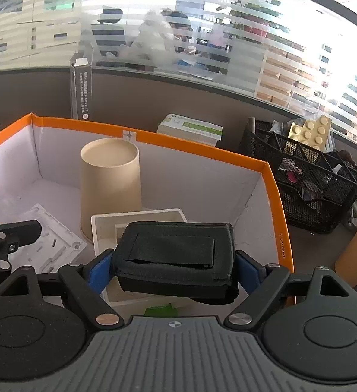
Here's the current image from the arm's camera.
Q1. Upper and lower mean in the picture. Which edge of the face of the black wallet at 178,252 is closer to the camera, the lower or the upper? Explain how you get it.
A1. Normal (right, down, forward): x=-0.05, y=-0.76, z=-0.65
Result: lower

